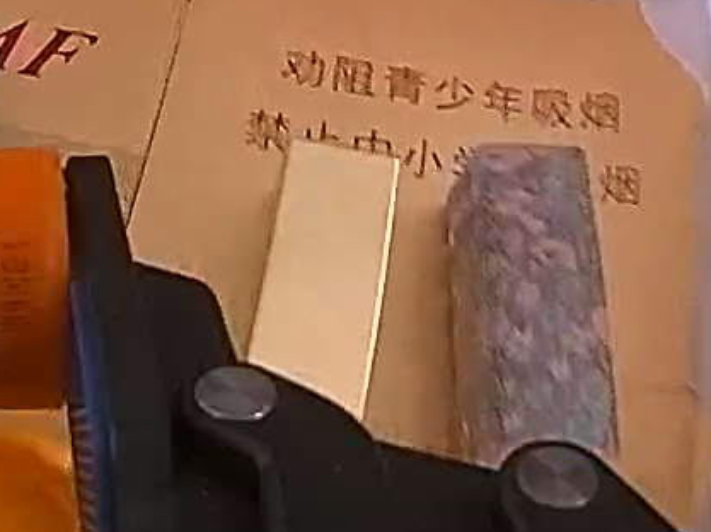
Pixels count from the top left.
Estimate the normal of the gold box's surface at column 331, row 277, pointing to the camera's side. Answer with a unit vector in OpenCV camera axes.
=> x=0.16, y=-0.38, z=-0.91
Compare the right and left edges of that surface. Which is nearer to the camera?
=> left
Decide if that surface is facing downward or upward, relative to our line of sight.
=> up
